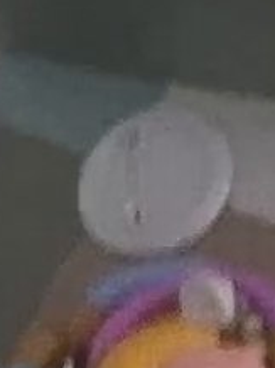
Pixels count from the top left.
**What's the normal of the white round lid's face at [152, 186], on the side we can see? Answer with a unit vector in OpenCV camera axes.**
[-0.42, -0.47, -0.77]

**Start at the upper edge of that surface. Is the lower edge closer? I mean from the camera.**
yes

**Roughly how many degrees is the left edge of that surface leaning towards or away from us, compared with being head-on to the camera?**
28 degrees away

